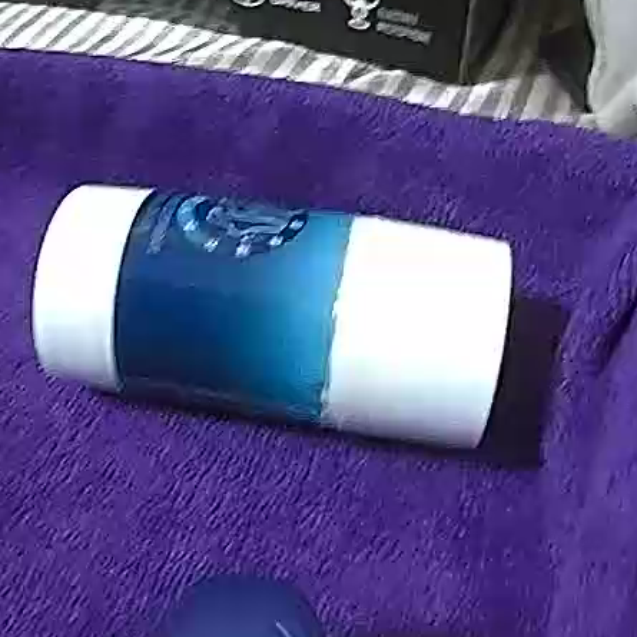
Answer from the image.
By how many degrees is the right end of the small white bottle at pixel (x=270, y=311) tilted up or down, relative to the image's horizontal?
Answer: down by 13 degrees
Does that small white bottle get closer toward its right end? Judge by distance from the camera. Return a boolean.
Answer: true
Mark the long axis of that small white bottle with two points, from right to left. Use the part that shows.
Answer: (x=501, y=367) and (x=37, y=262)
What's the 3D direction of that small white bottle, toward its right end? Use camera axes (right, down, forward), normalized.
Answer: (0.97, 0.22, -0.09)
